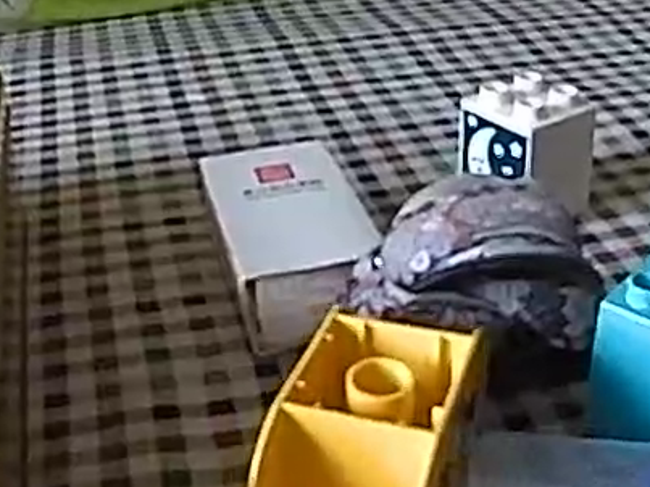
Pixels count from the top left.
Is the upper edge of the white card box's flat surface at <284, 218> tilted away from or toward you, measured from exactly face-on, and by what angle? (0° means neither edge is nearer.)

away from me by 61 degrees

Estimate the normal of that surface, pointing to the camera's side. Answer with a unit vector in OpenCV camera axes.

[-0.04, -0.86, -0.51]

